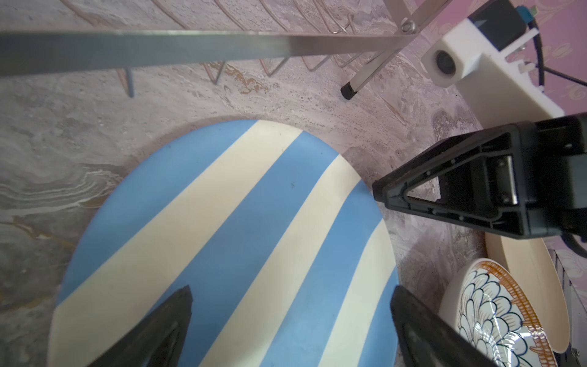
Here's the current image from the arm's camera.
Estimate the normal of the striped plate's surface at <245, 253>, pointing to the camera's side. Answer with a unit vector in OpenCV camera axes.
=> [0.50, -0.26, -0.82]
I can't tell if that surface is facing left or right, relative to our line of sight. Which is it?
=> right
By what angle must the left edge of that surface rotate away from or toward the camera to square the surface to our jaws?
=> turn it 29 degrees away from the camera
